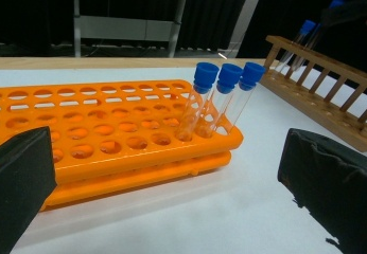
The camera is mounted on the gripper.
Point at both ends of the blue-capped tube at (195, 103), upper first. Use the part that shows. (210, 63) and (181, 140)
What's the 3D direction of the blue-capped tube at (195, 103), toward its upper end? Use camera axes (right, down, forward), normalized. [0.26, -0.73, -0.64]
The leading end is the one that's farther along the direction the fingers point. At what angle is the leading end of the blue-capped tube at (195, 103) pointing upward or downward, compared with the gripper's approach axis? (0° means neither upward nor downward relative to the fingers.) 66° downward.
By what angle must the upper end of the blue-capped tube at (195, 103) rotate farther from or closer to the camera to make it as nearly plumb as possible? Turn it 5° farther from the camera.
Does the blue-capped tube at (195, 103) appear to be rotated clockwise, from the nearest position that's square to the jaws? Yes.
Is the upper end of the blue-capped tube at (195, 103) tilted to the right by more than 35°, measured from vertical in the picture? No.
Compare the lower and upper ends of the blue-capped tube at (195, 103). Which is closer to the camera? The upper end.
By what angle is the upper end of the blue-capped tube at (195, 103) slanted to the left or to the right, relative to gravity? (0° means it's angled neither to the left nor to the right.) 1° to the right.
